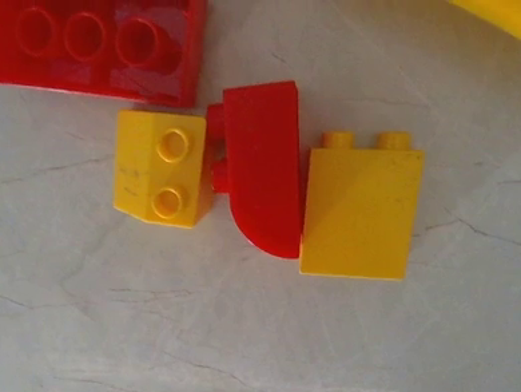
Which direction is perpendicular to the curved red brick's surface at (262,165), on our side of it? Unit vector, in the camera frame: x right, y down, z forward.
x=-0.06, y=0.13, z=-0.99
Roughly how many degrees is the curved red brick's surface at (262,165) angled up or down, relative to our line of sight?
down by 4°
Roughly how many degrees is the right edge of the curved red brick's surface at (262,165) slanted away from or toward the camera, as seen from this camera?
toward by 4°
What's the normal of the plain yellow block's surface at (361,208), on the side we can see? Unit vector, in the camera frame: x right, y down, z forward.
x=-0.05, y=0.13, z=-0.99
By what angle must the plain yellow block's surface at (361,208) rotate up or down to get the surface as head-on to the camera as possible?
turn it up by 9°
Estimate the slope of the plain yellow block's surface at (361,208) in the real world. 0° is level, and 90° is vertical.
1°
